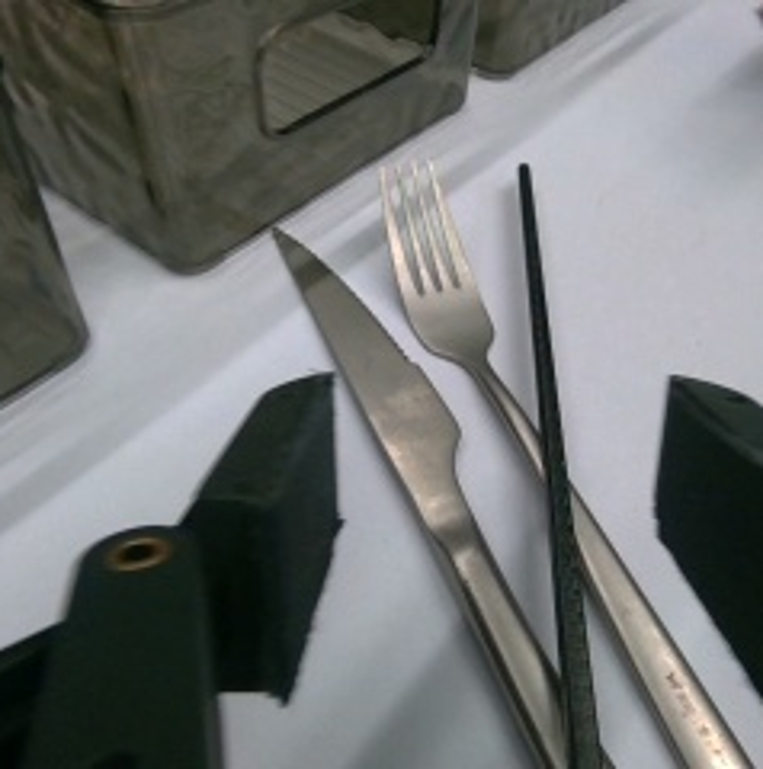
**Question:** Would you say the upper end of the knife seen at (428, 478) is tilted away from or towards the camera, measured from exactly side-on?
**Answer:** Away from the camera.

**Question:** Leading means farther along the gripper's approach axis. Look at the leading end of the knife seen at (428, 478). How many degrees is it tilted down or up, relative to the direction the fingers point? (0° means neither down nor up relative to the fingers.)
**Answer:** Up by 35 degrees.

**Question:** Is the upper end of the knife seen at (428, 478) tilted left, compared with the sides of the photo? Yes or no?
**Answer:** Yes.

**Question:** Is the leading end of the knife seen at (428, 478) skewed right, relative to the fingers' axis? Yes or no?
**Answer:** No.

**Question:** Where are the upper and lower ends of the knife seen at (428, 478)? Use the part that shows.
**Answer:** (296, 218) and (573, 761)

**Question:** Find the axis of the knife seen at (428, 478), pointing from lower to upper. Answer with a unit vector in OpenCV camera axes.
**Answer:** [-0.37, -0.72, 0.59]

